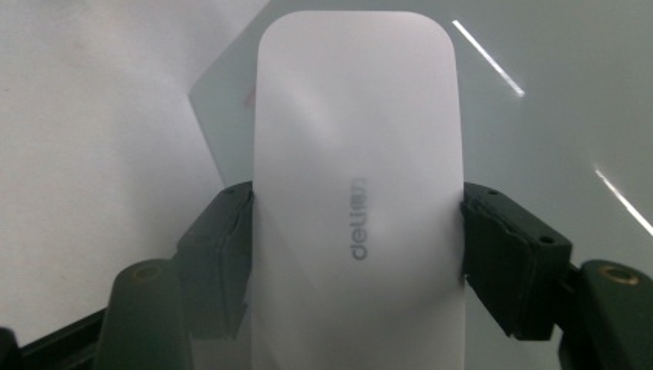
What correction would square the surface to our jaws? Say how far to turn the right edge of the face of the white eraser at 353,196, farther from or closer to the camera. Turn it 2 degrees farther from the camera.
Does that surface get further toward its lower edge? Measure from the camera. No.
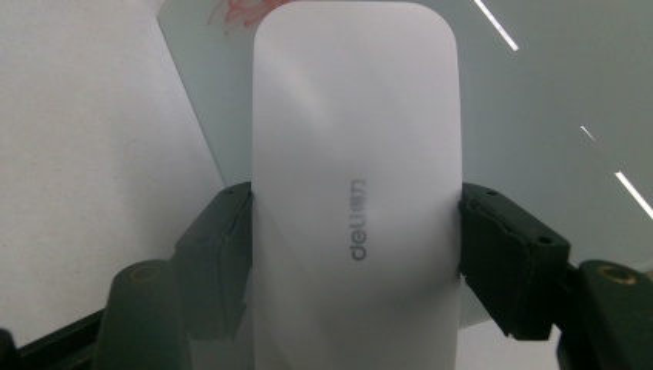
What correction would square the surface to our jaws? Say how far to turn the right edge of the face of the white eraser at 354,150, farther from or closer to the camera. 0 degrees.
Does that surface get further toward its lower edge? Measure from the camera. No.
